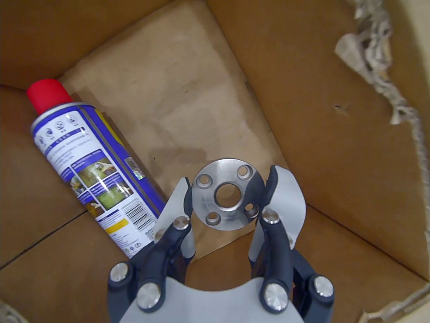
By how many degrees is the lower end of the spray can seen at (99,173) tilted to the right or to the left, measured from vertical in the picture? to the right by 34°
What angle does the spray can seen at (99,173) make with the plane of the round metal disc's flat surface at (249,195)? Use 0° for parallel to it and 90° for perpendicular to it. 0°
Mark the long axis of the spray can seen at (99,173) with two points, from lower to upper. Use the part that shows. (150,242) and (40,80)
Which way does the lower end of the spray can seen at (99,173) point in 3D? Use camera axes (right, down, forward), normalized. (0.50, 0.86, 0.09)
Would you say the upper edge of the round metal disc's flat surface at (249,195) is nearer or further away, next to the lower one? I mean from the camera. nearer
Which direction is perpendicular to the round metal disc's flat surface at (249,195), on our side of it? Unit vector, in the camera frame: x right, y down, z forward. (0.00, 0.09, -1.00)
